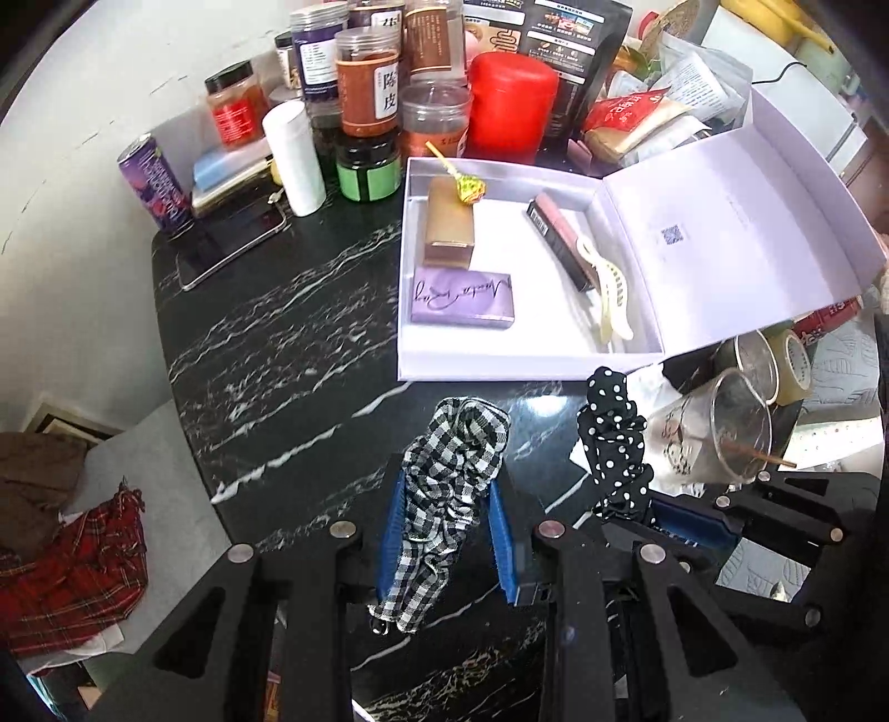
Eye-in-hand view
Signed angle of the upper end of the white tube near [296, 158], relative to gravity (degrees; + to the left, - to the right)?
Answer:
0
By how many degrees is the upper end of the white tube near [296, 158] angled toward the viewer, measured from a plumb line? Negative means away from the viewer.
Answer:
0
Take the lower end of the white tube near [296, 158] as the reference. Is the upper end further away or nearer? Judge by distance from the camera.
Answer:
Nearer.
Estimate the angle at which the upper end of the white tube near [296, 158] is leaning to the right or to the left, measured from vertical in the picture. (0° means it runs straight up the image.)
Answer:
Left by 16 degrees.
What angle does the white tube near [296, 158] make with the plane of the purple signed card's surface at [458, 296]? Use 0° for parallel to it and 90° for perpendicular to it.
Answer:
88 degrees.
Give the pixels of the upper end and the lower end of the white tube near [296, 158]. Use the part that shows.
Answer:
[281, 103] and [313, 213]
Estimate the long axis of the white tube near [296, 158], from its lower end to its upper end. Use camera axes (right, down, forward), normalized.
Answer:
x=0.08, y=-0.35, z=-0.93
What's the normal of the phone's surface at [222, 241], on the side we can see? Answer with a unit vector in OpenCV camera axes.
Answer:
x=0.05, y=-0.37, z=-0.93
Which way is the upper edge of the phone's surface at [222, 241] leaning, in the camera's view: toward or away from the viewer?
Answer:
Away.
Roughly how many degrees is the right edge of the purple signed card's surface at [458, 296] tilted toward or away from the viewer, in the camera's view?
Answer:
Away by 9 degrees.
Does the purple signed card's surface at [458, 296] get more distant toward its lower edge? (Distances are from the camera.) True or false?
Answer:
False.
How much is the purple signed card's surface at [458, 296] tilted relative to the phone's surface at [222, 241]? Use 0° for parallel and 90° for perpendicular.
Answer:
4 degrees.
